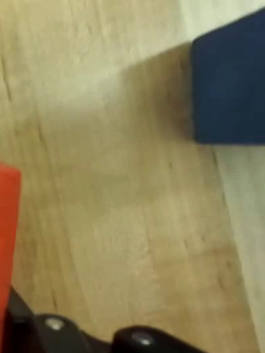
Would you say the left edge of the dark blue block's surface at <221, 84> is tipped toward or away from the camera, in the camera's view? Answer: Away from the camera.
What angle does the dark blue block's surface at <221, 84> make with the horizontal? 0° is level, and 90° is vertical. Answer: 86 deg.
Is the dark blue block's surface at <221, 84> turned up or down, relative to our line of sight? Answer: Down.
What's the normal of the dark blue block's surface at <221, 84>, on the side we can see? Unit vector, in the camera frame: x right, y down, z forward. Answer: [-0.94, 0.19, -0.30]
